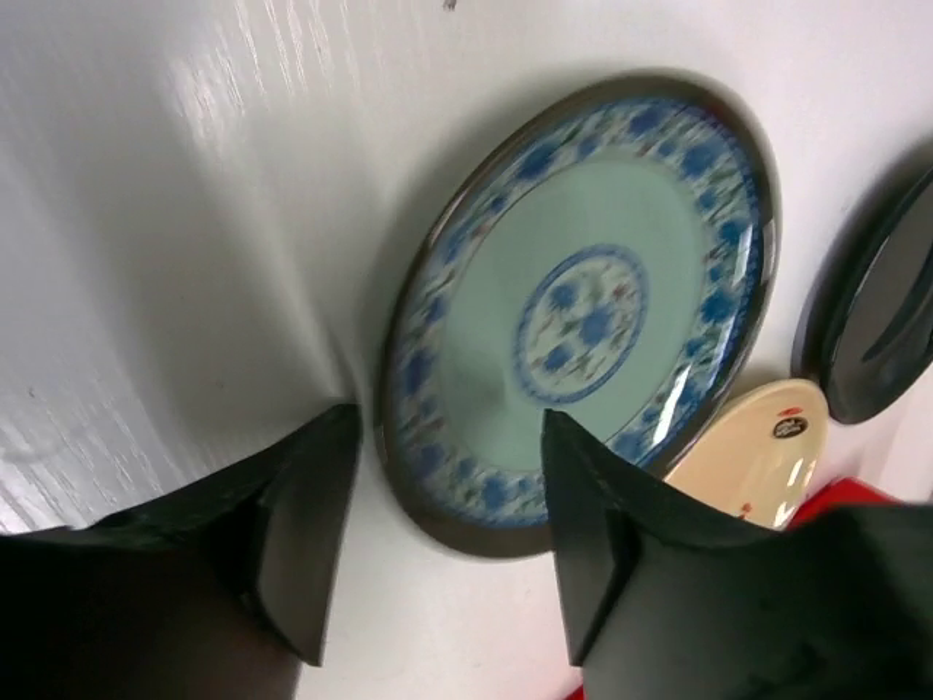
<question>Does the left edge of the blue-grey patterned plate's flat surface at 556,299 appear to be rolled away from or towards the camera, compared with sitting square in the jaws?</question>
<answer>towards</answer>
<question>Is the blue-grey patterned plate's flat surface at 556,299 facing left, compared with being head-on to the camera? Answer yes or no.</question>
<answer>no</answer>
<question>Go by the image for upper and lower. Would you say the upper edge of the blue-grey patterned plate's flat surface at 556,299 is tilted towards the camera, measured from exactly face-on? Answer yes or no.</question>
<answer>yes</answer>
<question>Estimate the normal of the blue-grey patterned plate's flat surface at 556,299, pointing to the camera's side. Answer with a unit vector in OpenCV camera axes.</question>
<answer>[0.49, 0.42, -0.77]</answer>
